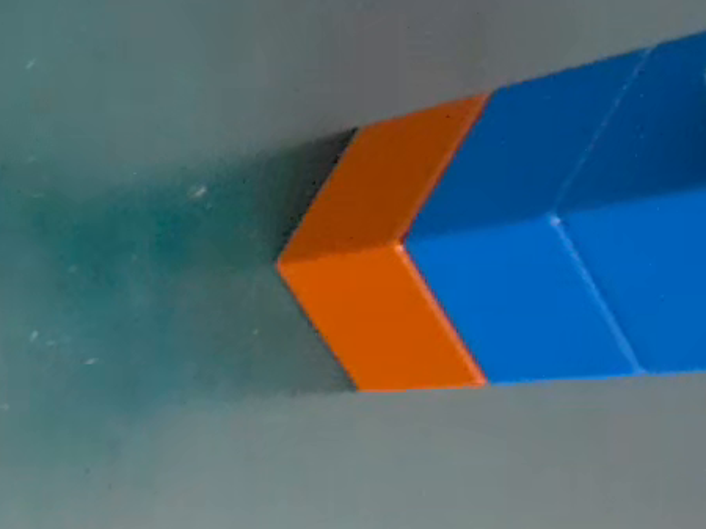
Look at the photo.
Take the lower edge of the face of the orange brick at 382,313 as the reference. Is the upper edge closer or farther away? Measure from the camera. Closer
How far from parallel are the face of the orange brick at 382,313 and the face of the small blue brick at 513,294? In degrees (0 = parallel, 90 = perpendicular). 3°
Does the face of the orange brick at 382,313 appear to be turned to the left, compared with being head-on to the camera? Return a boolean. True
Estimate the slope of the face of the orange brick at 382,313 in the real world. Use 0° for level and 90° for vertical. 84°
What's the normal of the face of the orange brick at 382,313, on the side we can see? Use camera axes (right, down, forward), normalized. [-0.44, 0.65, -0.62]
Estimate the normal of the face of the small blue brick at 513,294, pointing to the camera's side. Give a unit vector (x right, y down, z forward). [-0.45, 0.61, -0.66]
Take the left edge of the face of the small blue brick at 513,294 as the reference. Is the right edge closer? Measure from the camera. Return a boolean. True
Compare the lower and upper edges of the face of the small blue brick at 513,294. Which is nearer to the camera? Upper
